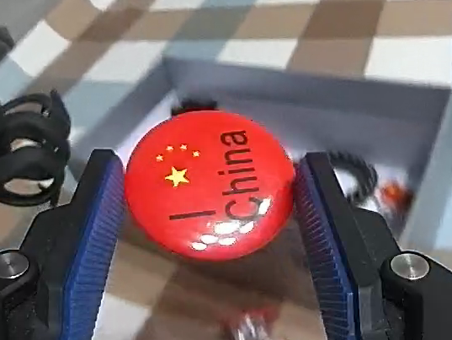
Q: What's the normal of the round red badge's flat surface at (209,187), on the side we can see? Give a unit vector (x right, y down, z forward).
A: [0.09, -0.47, -0.88]
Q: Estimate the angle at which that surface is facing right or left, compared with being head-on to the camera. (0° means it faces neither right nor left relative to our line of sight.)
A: 4° right
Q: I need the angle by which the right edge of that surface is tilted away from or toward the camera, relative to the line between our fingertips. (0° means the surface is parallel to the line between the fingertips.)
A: 4° away
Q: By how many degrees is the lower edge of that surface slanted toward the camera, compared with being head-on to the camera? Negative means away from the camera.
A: 26
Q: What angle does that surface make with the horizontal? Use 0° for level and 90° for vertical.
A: 27°
